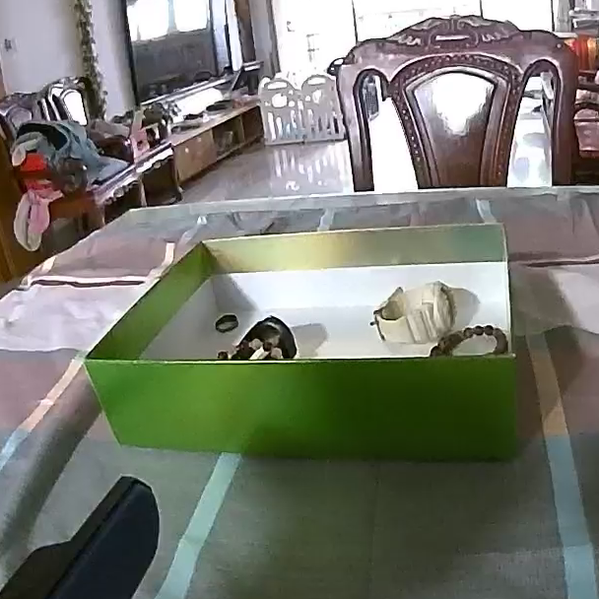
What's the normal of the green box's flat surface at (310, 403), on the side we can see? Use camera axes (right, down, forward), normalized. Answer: x=-0.26, y=0.49, z=-0.83
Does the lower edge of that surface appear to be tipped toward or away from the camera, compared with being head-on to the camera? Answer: away
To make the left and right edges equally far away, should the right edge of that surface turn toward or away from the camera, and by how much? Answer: turn it 18 degrees away from the camera
